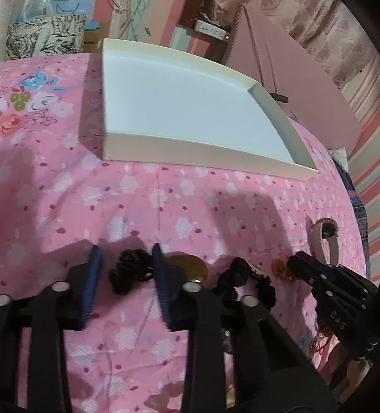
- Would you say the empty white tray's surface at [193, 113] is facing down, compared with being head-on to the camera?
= No.
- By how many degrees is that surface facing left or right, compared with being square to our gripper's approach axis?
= Right by 12 degrees.
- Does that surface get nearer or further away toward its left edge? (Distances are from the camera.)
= Nearer.
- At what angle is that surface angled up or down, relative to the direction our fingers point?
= Up by 40 degrees.
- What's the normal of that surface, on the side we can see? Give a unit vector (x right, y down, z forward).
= (0.46, -0.40, -0.80)
